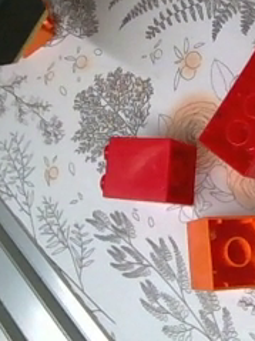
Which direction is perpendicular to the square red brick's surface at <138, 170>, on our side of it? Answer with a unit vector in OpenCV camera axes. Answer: (-0.52, -0.10, -0.85)
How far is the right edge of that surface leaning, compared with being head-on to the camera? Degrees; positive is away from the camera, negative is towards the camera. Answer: -30
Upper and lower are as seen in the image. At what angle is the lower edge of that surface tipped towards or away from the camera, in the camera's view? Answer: Towards the camera by 7 degrees
